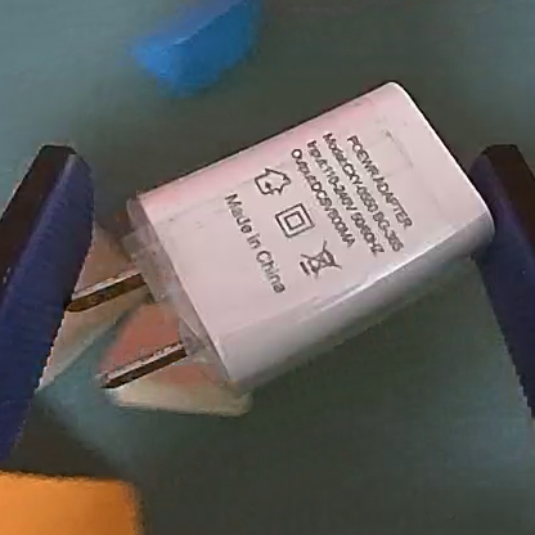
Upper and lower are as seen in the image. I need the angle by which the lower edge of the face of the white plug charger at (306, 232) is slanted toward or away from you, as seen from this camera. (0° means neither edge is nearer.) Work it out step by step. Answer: Normal (right, down, forward): [-0.02, -0.29, -0.96]
Result: toward by 19°
